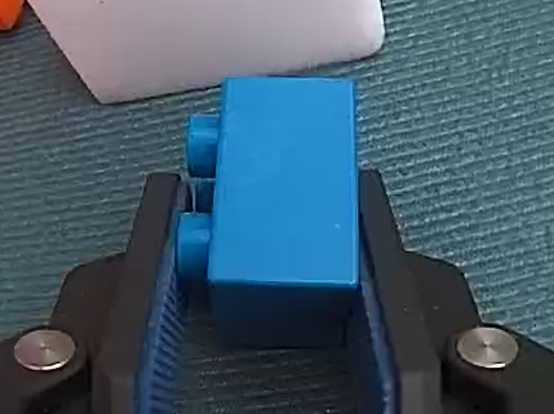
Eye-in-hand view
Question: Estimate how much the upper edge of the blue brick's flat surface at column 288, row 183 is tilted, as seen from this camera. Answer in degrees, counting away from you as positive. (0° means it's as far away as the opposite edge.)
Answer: 26

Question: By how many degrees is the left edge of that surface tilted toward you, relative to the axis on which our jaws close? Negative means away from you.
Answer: 1

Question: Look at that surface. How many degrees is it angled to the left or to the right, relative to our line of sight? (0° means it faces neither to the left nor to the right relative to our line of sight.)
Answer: 4 deg right

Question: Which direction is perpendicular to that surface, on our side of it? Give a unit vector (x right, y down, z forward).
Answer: (0.05, -0.42, -0.91)

